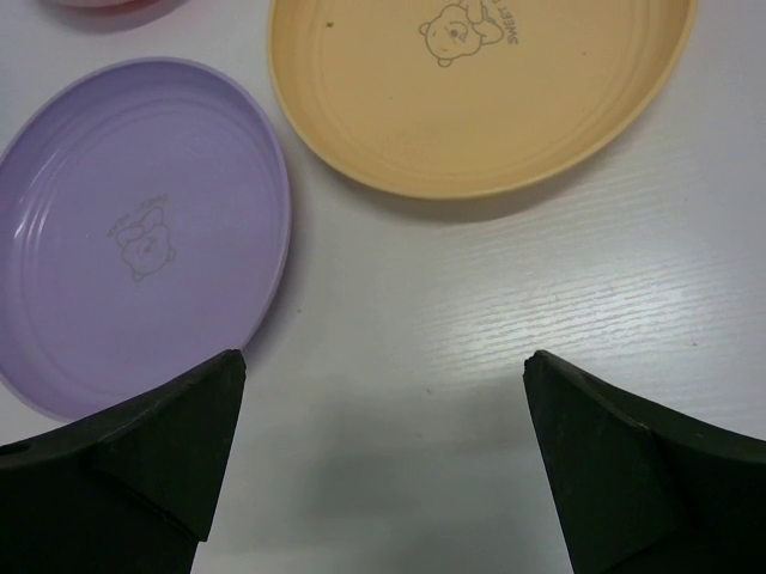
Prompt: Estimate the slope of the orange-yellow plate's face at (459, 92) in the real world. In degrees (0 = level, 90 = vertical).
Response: 1 degree

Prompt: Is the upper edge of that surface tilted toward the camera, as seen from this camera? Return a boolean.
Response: false

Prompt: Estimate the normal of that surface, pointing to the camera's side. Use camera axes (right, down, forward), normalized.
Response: [-0.25, -0.18, -0.95]

